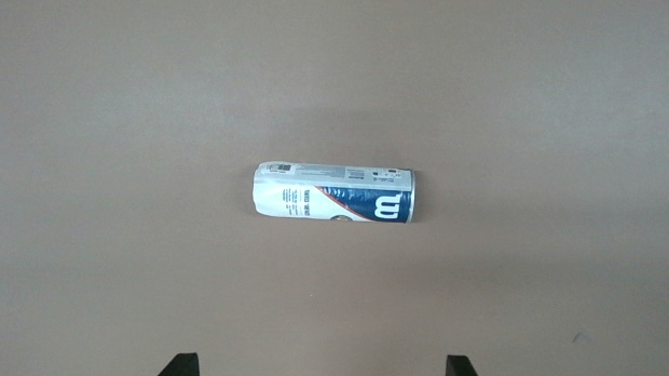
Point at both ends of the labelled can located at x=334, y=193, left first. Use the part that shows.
x=253, y=190 and x=414, y=196
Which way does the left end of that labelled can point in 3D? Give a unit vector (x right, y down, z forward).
[-0.99, -0.04, 0.10]
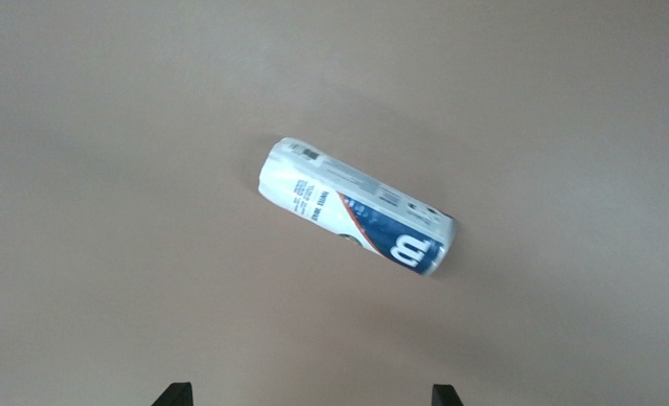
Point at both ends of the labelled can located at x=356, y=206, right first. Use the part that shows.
x=446, y=251 and x=265, y=161
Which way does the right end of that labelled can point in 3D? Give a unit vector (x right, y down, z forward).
[0.89, 0.44, -0.11]
